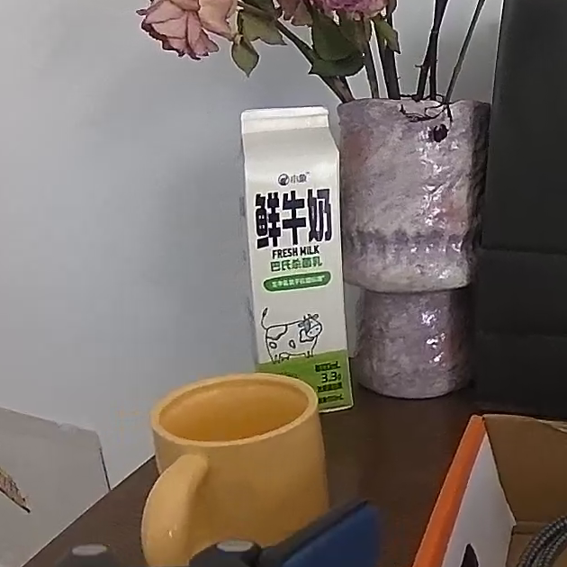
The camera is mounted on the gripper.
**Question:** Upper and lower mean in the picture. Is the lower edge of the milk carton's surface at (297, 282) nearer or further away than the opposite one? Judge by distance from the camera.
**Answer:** further away

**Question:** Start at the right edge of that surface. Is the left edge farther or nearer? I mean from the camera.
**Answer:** nearer

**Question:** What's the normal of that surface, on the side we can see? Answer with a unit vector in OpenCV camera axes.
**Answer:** [0.16, 0.18, -0.97]

